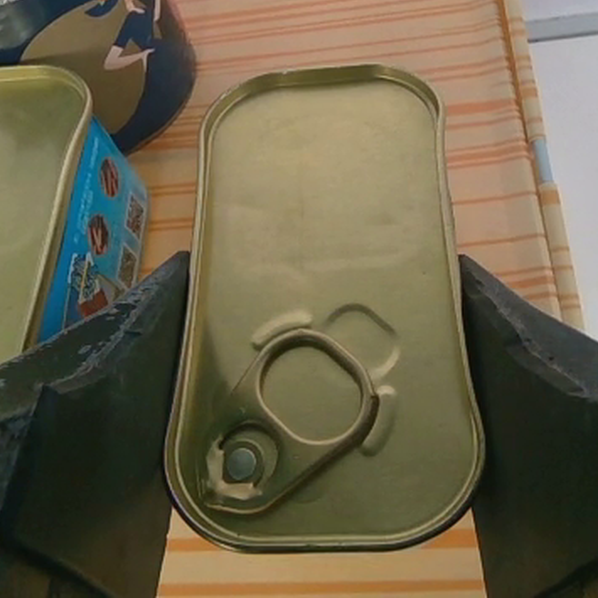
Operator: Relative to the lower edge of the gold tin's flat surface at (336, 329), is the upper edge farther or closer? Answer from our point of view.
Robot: Farther
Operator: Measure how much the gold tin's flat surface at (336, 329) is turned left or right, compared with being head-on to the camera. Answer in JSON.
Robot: {"direction": "left", "degrees": 7}
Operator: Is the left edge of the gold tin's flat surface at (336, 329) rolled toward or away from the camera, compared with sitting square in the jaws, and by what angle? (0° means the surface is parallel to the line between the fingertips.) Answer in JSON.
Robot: {"direction": "away", "degrees": 7}
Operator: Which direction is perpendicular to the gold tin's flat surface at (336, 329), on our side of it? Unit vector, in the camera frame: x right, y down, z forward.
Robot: [-0.16, -0.40, -0.90]
